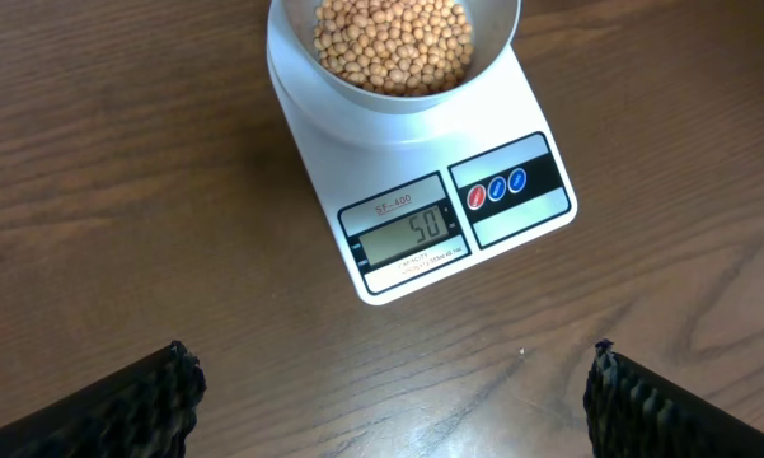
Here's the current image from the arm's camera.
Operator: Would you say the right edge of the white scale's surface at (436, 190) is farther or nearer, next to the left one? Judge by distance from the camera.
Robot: Farther.
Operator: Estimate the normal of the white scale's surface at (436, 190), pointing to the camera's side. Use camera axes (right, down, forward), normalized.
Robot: [0.10, -0.04, -0.99]
